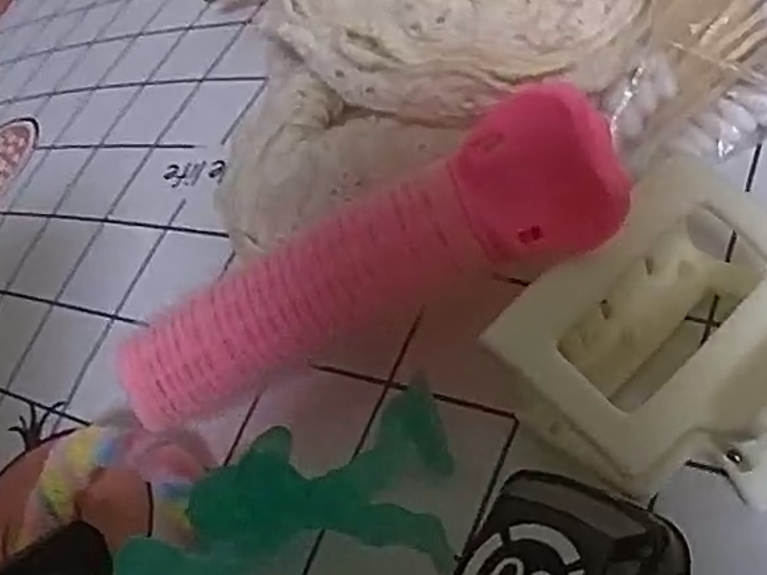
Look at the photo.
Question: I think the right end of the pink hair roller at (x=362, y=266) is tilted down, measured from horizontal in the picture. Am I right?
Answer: No.

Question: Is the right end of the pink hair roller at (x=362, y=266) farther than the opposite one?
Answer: No.

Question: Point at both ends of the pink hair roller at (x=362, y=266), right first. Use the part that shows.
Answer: (x=618, y=141) and (x=116, y=407)

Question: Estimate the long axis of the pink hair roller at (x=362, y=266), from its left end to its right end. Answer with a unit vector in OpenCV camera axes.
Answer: x=0.81, y=-0.41, z=-0.41

